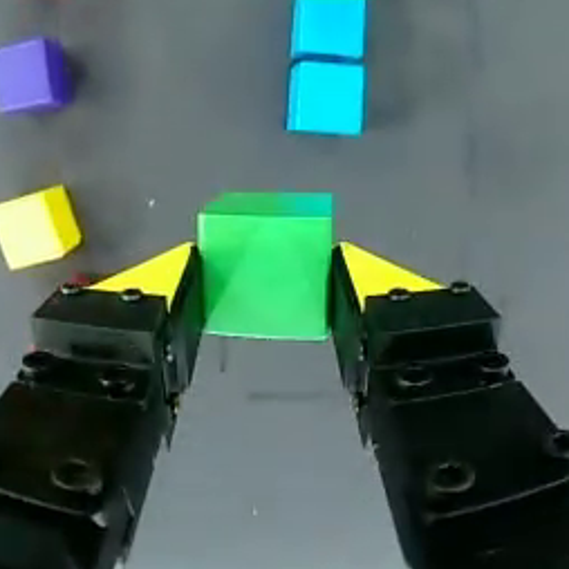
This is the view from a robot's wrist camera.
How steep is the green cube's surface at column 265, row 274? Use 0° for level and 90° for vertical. 9°
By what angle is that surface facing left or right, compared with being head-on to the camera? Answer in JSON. {"direction": "left", "degrees": 3}
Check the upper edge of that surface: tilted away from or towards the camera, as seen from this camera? towards
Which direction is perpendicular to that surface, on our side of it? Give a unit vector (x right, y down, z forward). x=0.00, y=0.40, z=-0.92
